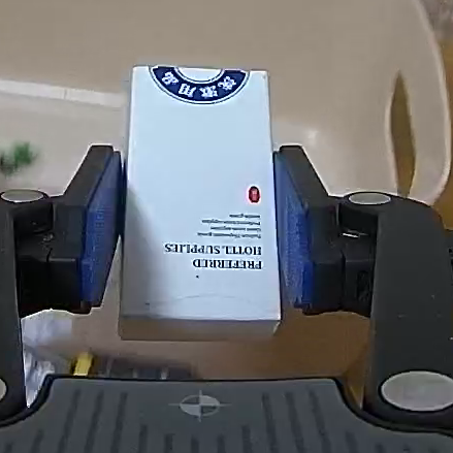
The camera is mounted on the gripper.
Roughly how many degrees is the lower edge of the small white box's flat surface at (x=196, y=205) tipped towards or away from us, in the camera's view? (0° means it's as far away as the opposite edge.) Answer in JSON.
{"direction": "towards", "degrees": 23}

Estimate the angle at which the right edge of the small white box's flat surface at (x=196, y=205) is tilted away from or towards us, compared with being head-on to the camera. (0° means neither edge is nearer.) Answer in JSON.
{"direction": "away", "degrees": 3}

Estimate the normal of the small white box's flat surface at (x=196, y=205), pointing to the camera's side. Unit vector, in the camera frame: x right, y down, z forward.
(0.08, -0.36, -0.93)

